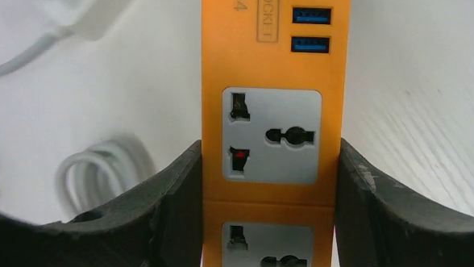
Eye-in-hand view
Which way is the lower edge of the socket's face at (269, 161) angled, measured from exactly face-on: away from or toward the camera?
Away

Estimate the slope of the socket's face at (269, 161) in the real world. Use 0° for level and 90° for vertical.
17 deg

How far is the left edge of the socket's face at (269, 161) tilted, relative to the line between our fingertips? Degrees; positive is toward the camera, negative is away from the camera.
-3

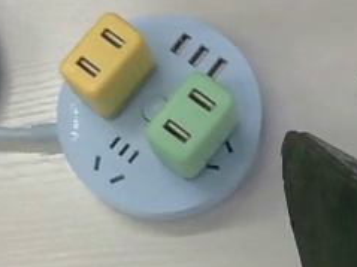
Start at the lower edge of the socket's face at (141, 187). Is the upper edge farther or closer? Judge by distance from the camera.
Farther

